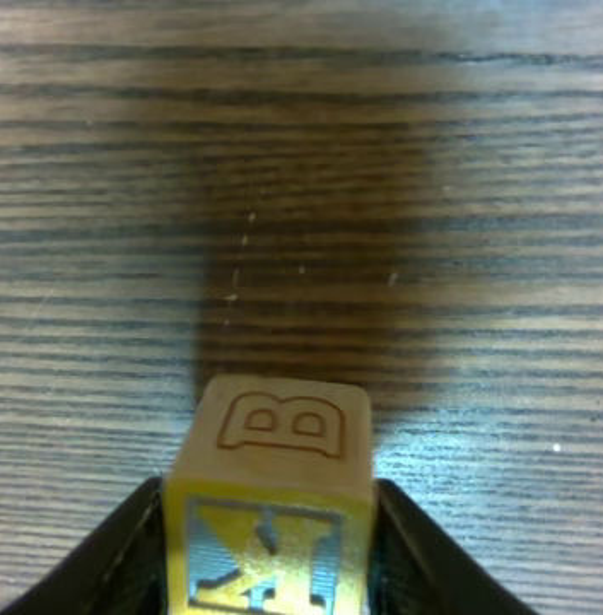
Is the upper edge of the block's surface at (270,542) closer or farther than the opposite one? closer
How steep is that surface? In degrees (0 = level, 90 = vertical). 3 degrees
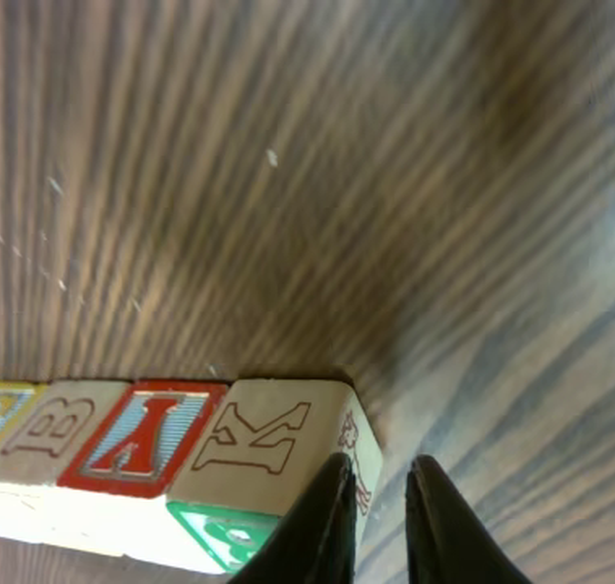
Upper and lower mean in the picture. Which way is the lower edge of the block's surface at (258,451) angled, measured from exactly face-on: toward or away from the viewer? toward the viewer
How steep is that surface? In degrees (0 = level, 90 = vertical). 90 degrees
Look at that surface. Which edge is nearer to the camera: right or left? the right edge
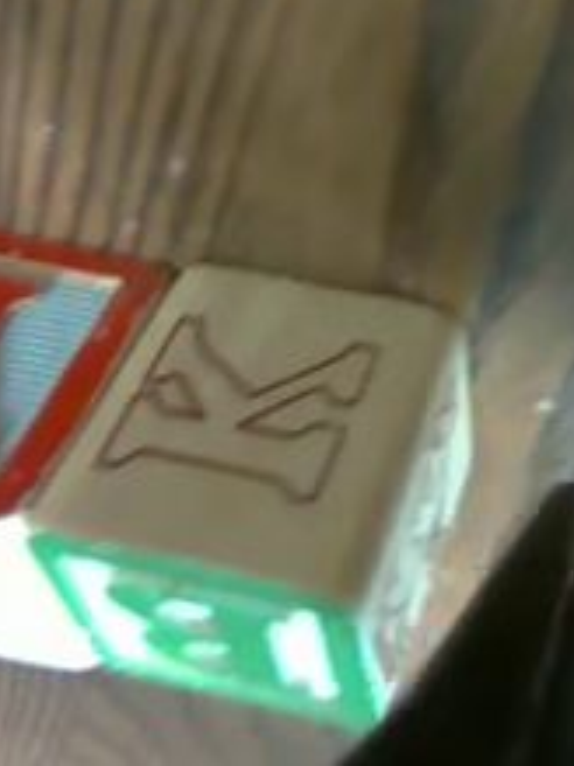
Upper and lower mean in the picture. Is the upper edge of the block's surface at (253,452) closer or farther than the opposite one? farther
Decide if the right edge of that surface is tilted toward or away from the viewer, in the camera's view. toward the viewer
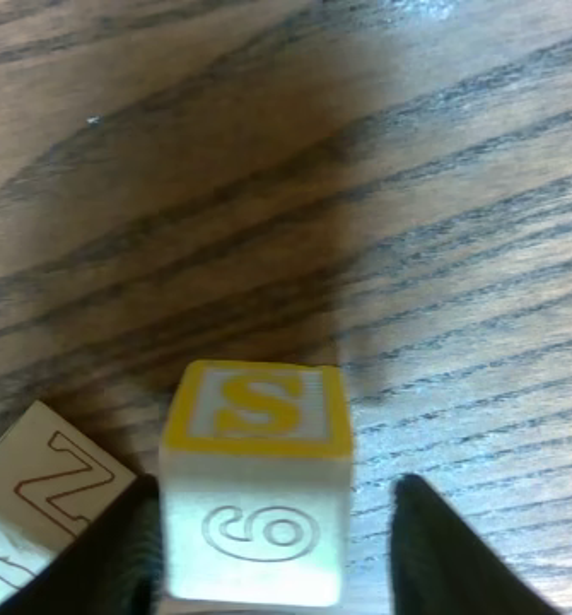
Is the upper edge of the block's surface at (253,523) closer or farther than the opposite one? closer
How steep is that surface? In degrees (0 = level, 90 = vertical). 6 degrees
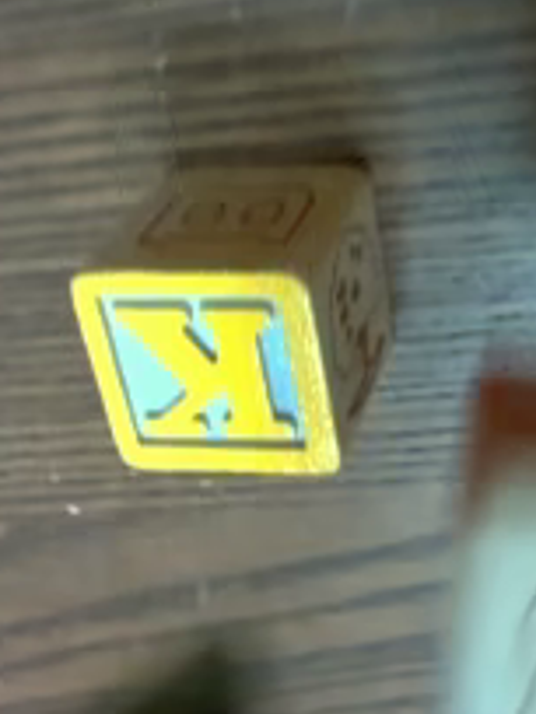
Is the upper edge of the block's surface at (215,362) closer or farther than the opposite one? closer
